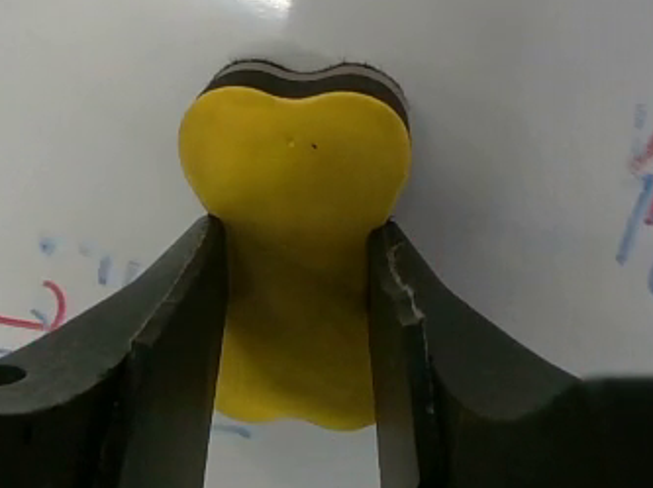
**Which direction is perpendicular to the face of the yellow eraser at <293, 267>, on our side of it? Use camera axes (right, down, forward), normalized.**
(-0.07, 0.53, -0.85)

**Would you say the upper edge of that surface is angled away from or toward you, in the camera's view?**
Toward me.

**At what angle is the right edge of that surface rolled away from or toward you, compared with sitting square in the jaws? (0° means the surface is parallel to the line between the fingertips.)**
3° toward me.

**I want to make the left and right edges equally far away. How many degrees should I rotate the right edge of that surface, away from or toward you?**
Turn it 8° away from me.

